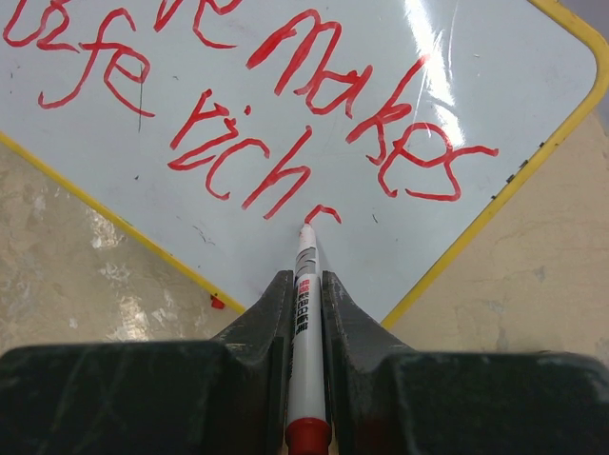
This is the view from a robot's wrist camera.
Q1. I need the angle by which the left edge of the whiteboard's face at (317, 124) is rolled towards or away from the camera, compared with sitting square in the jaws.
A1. 8° away

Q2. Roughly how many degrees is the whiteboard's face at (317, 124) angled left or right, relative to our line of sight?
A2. 7° left

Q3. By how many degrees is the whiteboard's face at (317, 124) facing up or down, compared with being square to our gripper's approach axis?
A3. 35° up

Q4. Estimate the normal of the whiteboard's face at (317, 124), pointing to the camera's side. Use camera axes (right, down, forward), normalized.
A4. [-0.16, 0.24, -0.96]

